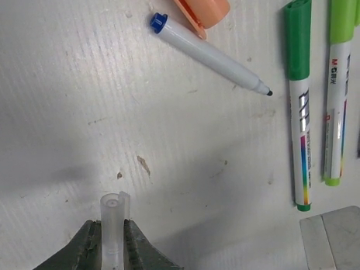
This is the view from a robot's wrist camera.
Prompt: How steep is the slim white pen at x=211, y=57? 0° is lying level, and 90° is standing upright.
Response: 1°

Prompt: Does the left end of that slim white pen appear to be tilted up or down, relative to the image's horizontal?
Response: up

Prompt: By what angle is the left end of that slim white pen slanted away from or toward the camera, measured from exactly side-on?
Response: toward by 30°

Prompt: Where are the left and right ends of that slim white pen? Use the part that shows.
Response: x=151, y=20 and x=271, y=95

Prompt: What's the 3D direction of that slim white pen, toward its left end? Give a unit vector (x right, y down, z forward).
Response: (-0.77, -0.37, -0.51)

